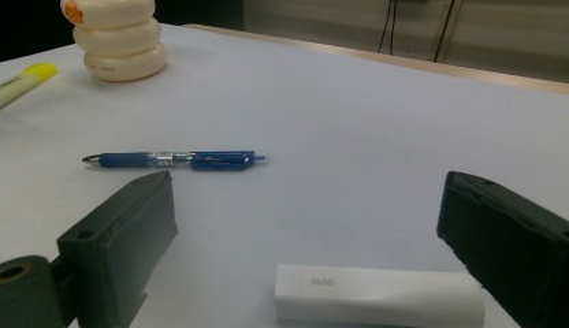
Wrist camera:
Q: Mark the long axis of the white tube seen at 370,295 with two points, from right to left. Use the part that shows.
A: 481,296 and 275,295
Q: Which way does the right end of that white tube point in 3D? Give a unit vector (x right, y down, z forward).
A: [0.99, -0.04, -0.10]
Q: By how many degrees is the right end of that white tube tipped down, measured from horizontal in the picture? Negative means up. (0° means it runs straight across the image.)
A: 0
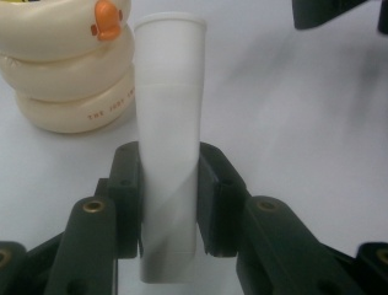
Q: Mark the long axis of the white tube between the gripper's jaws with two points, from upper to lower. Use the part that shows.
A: 168,12 and 168,283
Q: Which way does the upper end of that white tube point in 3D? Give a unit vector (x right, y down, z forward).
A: [0.02, -0.98, -0.19]
